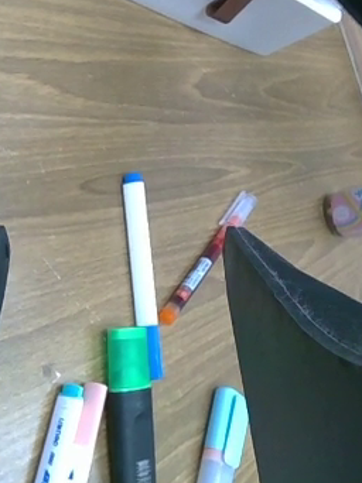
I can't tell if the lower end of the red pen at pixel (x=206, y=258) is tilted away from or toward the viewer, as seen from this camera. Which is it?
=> toward
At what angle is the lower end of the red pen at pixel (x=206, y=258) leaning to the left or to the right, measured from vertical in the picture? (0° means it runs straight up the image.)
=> left by 33 degrees
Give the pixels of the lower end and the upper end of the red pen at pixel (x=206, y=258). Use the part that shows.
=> (x=163, y=325) and (x=249, y=192)
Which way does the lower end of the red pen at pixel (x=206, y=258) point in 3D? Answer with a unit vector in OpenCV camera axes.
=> (-0.42, 0.57, -0.70)
